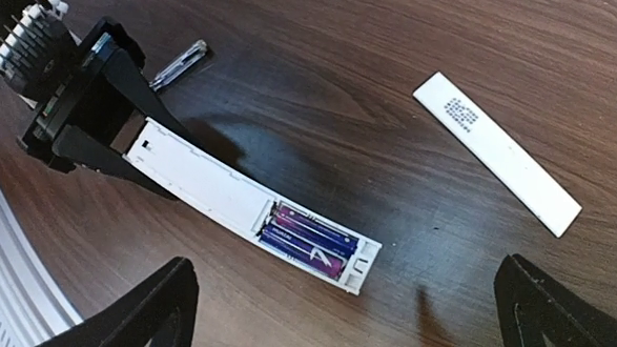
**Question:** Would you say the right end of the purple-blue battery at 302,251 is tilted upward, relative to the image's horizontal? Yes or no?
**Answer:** No.

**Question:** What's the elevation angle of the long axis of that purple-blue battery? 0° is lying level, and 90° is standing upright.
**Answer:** 12 deg.

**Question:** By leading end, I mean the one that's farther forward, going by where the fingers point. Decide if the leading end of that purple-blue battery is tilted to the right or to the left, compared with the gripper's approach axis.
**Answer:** To the left.

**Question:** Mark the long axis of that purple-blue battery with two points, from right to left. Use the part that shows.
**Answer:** 342,270 and 262,230

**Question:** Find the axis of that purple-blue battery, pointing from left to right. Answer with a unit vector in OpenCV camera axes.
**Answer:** (0.89, 0.44, -0.12)

